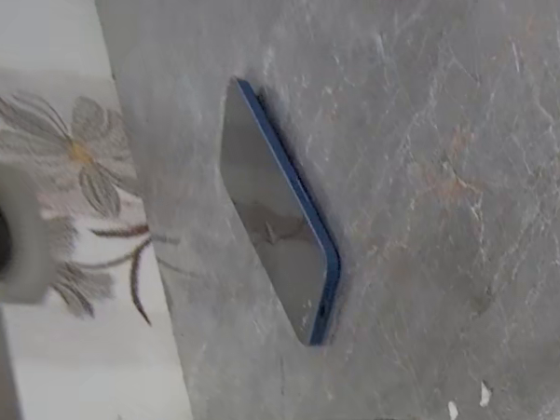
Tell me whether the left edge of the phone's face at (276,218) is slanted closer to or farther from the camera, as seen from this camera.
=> farther
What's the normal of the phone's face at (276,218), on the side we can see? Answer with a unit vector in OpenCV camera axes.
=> [-0.94, -0.01, -0.33]
